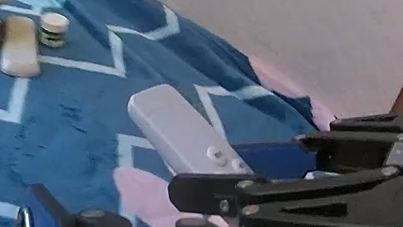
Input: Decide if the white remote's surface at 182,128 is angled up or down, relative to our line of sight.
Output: Up.
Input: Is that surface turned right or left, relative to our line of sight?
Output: Right.
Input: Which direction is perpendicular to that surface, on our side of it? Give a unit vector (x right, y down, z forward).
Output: [0.41, -0.68, -0.61]
